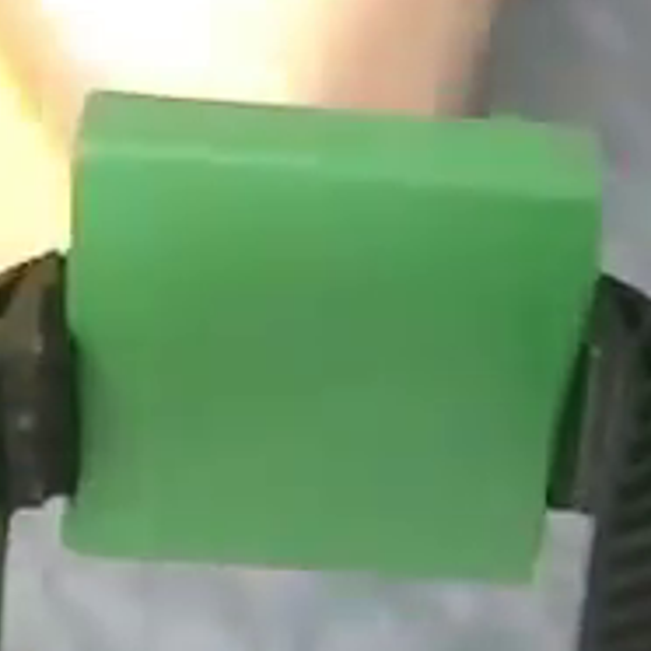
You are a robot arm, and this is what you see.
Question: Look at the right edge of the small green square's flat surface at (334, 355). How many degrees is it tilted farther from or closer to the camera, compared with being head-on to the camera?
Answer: farther by 1°

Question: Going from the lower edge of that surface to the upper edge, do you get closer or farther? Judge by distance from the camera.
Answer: closer

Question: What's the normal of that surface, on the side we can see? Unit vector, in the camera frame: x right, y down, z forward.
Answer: [0.01, 0.50, -0.87]

